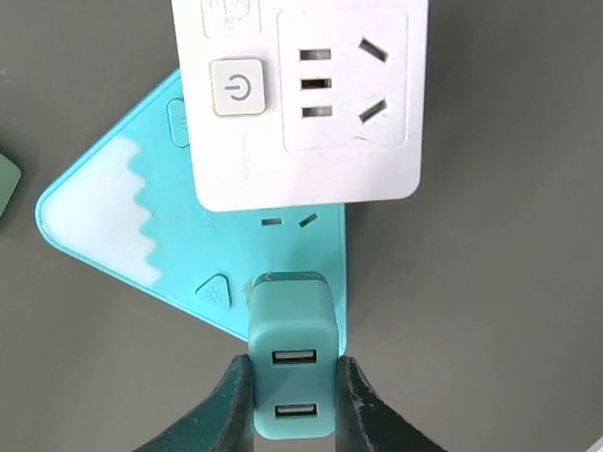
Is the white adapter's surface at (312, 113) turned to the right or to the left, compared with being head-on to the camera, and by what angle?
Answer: 7 deg to the right.
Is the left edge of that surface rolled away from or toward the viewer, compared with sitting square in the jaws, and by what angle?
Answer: 7 deg toward the viewer.
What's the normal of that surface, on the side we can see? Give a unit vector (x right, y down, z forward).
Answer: x=0.11, y=0.27, z=-0.96
